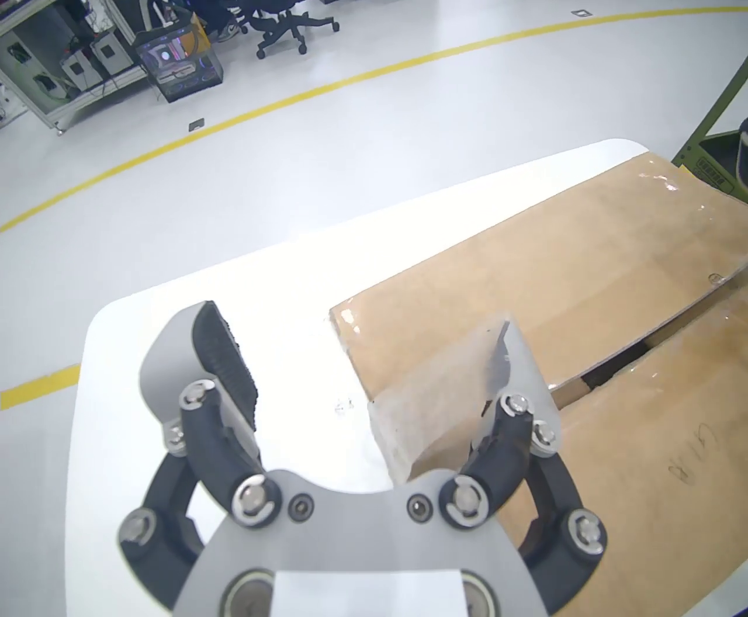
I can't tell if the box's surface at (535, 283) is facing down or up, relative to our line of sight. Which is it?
Up
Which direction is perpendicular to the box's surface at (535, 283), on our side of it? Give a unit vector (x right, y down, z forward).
(-0.17, -0.48, -0.86)
